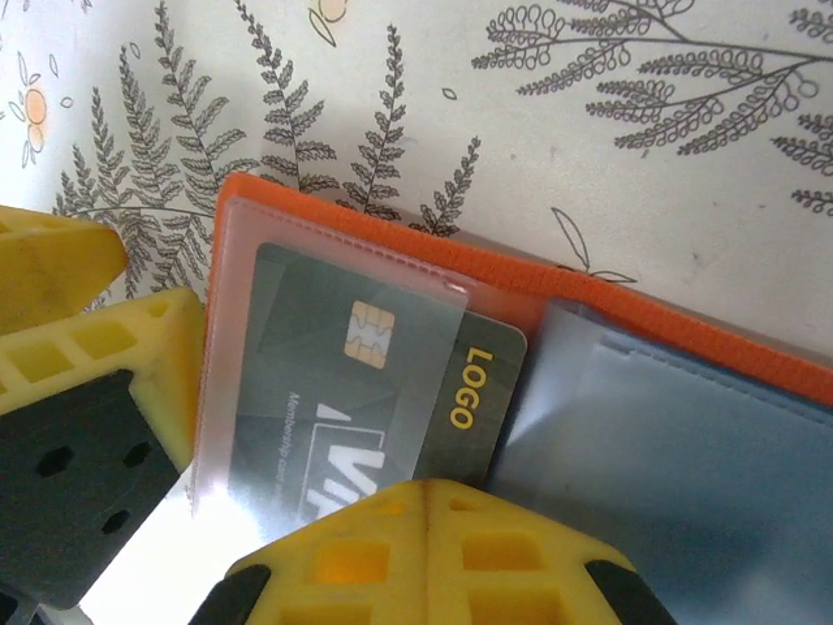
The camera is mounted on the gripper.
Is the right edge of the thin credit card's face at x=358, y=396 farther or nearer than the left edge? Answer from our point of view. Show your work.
Normal (right, down, forward): x=-0.36, y=0.21, z=-0.91
Result: nearer
